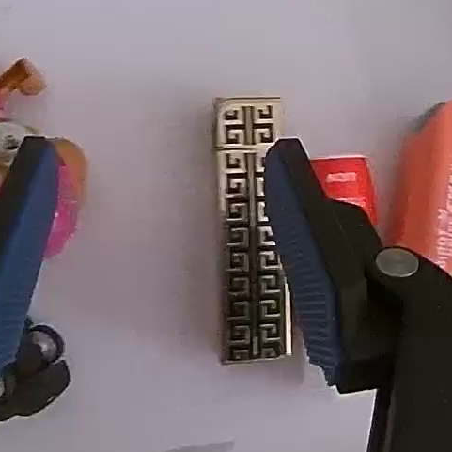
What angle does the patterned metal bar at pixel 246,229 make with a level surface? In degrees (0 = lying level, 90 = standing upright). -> 0°.
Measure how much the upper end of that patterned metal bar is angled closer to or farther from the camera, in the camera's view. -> 1° farther from the camera.
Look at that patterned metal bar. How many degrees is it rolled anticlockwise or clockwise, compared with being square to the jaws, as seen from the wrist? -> 5° anticlockwise.
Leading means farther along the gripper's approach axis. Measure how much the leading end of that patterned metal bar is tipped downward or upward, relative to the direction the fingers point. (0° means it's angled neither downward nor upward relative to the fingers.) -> 50° upward.
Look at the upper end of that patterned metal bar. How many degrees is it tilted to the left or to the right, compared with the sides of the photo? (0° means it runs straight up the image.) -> 5° to the left.
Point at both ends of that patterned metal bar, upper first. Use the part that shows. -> 232,96 and 257,362
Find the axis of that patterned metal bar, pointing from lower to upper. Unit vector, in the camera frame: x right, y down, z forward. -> (-0.10, -1.00, 0.03)
